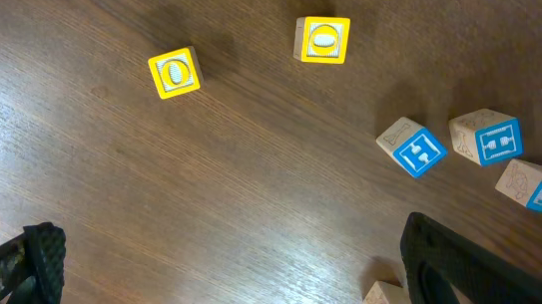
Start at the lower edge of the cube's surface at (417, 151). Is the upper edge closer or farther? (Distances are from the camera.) closer
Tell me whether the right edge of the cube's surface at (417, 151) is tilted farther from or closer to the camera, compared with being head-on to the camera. farther
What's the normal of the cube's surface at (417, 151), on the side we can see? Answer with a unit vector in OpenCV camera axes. (0.08, 0.35, -0.93)
